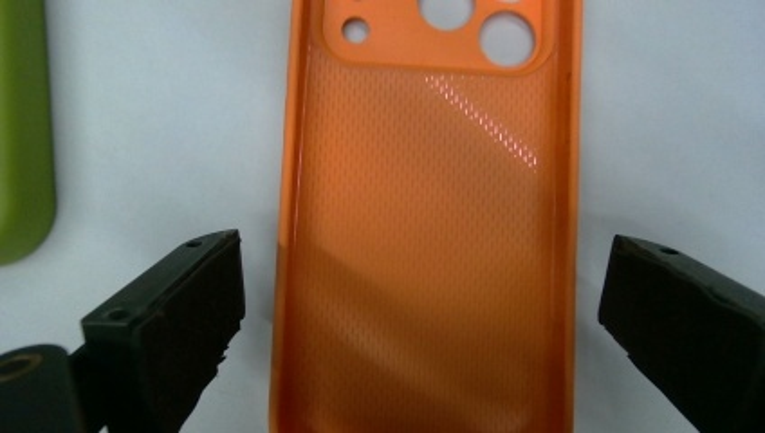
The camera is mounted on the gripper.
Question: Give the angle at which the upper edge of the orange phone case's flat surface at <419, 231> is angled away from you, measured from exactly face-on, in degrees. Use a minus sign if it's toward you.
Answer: 1

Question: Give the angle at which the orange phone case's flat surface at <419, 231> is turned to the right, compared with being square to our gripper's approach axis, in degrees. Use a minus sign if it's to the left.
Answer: 0

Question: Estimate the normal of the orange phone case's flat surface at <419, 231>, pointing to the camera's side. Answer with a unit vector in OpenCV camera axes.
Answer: (0.01, -0.05, -1.00)

